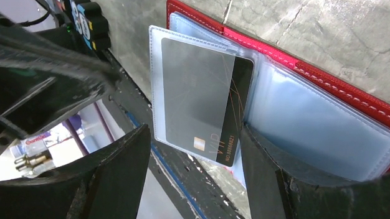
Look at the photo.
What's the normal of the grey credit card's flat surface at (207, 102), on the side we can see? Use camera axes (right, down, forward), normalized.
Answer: (-0.49, 0.54, -0.69)
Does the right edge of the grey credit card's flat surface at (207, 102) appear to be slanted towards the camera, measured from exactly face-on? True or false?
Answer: True
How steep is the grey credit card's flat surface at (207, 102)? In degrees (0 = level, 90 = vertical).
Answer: 21 degrees
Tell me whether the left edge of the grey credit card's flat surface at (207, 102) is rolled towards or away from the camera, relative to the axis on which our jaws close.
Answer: Away
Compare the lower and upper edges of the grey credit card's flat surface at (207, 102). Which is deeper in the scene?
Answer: Lower
